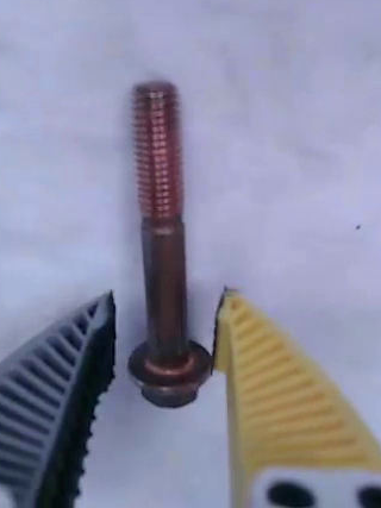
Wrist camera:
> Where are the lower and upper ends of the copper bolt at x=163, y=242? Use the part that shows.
x=172, y=407 and x=154, y=82
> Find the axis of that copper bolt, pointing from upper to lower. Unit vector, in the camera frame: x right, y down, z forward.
x=0.04, y=0.94, z=0.34
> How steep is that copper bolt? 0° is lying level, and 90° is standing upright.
7°
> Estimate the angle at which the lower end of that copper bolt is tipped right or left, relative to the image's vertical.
3° right
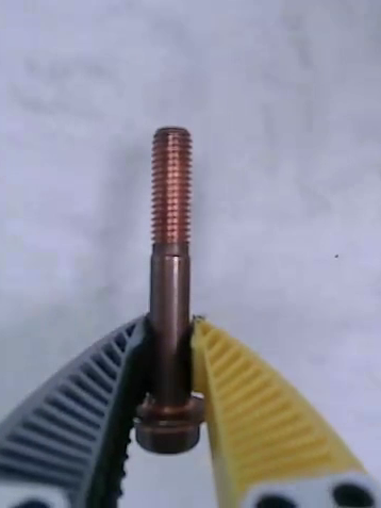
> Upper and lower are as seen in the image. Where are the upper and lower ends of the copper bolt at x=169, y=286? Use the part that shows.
x=170, y=128 and x=168, y=453
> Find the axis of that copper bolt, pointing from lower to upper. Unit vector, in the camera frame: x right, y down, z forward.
x=0.01, y=-1.00, z=-0.07
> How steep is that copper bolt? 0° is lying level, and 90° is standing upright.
20°
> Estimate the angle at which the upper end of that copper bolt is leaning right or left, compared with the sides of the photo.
0°
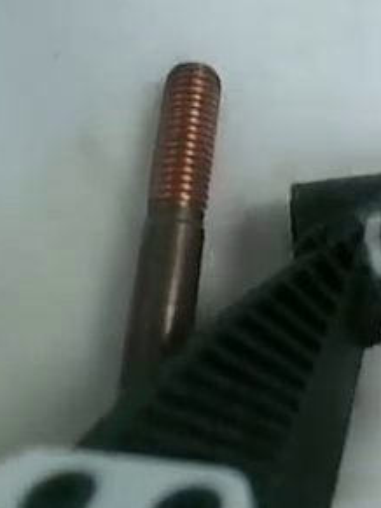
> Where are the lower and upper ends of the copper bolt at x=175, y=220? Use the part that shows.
x=153, y=389 and x=195, y=62
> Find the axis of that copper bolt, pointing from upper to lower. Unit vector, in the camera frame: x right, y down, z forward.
x=-0.08, y=0.97, z=-0.24
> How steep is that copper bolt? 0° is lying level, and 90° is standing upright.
3°
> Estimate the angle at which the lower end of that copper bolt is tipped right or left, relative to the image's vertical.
7° left
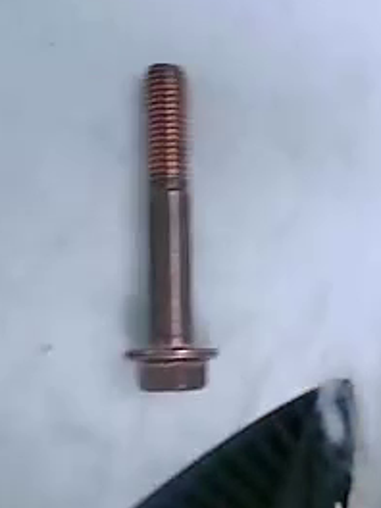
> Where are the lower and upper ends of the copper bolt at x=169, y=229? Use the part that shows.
x=172, y=390 and x=165, y=64
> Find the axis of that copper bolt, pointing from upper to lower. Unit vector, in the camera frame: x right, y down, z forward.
x=0.02, y=1.00, z=-0.10
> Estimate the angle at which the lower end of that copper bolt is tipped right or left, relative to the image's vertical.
1° right
